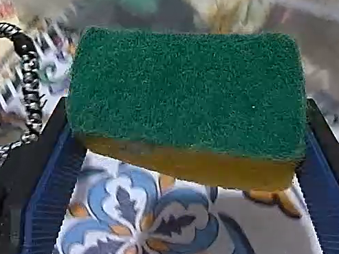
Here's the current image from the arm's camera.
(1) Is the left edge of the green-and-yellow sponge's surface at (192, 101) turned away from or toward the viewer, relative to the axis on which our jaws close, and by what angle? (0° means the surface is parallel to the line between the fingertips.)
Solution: 4 degrees away
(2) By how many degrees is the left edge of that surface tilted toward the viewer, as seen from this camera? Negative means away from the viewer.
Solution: -3
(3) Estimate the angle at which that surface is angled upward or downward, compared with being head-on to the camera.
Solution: 23 degrees up
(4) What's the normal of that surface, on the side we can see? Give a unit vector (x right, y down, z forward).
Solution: (-0.09, -0.34, -0.94)
